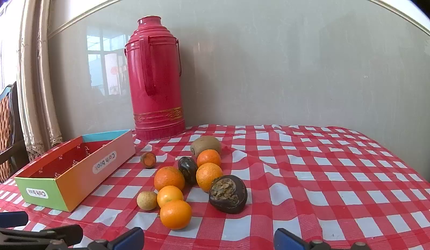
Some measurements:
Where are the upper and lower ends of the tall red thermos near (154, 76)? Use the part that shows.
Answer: (149, 15) and (163, 138)
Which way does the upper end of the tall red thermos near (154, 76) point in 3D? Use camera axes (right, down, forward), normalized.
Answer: [-0.06, -0.96, -0.26]
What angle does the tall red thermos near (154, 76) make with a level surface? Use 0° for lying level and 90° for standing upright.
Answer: 88°
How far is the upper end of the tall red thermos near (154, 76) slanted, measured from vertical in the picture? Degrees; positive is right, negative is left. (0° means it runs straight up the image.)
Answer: -7
